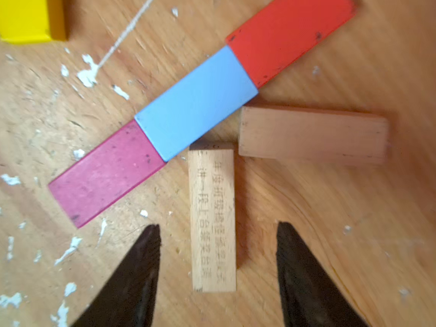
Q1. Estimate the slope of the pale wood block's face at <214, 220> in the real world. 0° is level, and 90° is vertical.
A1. 1 degree

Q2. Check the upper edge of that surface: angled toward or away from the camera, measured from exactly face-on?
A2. toward

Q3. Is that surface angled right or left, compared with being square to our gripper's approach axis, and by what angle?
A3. 0 degrees

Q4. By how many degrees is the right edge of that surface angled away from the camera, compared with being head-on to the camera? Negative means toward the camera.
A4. -2

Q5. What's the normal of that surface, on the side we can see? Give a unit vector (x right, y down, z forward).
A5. [-0.02, 0.33, -0.94]

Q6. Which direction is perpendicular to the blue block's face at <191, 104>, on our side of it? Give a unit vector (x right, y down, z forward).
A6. [-0.02, 0.35, -0.94]

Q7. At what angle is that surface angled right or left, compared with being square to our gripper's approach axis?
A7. 0 degrees

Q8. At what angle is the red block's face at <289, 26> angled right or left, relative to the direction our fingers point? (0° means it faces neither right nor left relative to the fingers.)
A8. 1 degree left

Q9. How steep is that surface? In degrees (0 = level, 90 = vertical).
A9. 1 degree

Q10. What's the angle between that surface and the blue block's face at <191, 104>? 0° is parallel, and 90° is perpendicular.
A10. 0 degrees

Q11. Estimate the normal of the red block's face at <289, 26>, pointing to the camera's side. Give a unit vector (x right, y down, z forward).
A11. [-0.02, 0.35, -0.94]

